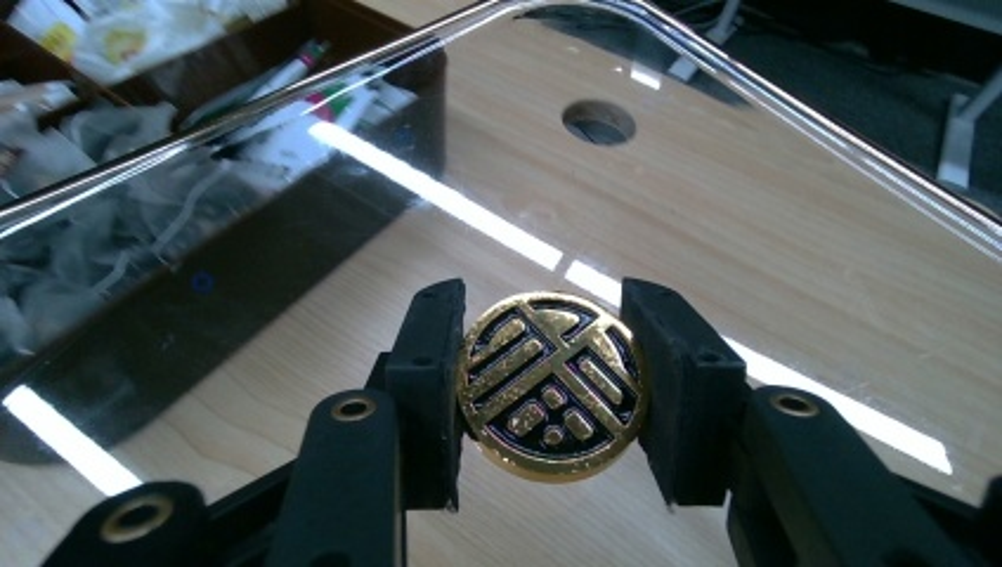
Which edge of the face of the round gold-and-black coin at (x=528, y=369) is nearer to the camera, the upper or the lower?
The lower edge.
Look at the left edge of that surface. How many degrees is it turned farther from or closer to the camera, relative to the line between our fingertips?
Farther from the camera by 2°.
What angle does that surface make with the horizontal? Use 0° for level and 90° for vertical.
8°.
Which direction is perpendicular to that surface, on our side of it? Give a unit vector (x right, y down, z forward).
x=-0.02, y=-0.51, z=-0.86
